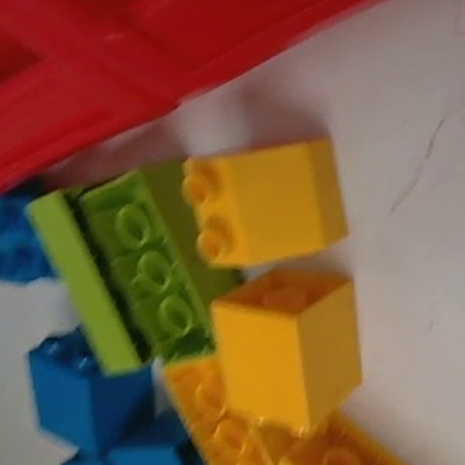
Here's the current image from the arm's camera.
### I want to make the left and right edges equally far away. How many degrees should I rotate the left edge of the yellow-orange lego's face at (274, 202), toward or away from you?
Turn it away from me by 8°

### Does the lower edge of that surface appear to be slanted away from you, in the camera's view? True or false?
True

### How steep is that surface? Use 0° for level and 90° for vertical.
46°

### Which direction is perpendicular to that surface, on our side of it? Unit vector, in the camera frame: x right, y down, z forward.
(0.08, 0.18, -0.98)

